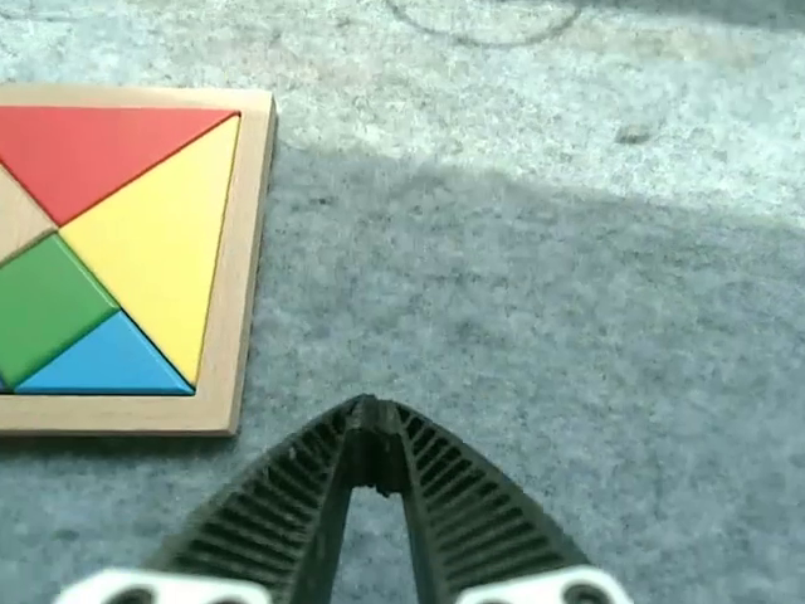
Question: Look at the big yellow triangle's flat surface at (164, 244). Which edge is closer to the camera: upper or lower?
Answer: lower

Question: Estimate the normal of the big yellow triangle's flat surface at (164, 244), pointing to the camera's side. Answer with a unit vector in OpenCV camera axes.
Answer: x=0.06, y=-0.43, z=-0.90

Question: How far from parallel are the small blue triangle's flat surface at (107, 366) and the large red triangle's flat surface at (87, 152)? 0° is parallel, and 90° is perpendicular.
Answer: 3°

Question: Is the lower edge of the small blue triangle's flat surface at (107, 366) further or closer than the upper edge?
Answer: closer

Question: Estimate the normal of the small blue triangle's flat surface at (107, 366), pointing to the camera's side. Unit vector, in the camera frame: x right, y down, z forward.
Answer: x=0.02, y=-0.39, z=-0.92

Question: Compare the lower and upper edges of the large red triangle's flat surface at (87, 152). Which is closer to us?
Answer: lower

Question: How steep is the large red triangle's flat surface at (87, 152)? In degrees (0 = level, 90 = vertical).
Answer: 1°

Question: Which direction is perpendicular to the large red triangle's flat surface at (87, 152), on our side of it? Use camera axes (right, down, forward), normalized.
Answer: x=0.03, y=-0.43, z=-0.90

